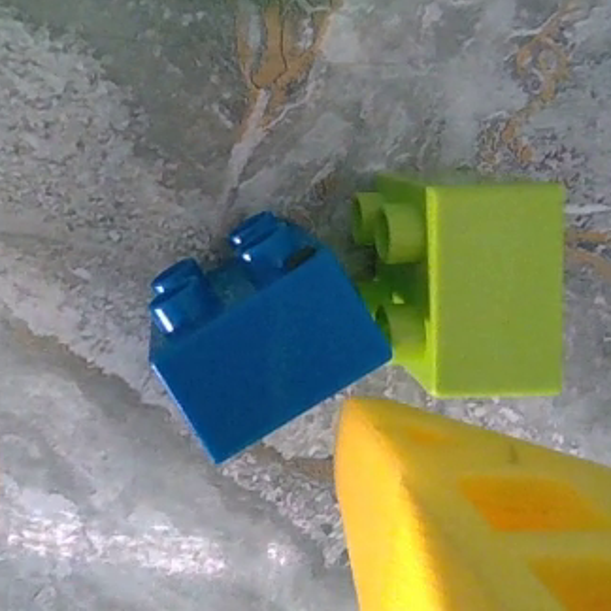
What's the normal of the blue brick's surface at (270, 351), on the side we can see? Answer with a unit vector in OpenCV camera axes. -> [0.19, 0.25, -0.95]
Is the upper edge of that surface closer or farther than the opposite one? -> closer
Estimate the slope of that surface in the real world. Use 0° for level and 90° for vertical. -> 1 degree
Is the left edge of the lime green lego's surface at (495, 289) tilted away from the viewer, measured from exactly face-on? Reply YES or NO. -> NO
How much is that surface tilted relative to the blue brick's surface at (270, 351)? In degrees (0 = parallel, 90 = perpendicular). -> 1 degree
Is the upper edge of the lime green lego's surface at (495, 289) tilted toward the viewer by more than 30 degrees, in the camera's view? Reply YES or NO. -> NO
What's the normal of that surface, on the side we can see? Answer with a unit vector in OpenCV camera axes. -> [0.17, 0.25, -0.95]
